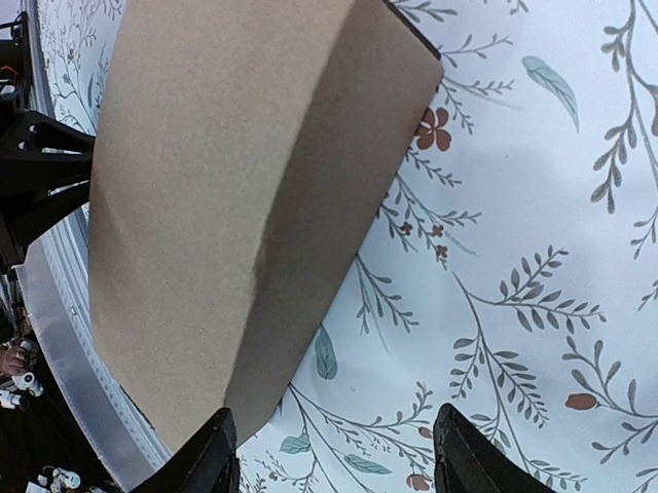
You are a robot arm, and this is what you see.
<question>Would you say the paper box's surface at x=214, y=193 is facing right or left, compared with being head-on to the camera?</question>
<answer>left</answer>
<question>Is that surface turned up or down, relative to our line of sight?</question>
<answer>down</answer>
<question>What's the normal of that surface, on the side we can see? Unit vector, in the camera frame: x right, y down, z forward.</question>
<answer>(-0.51, 0.23, -0.83)</answer>
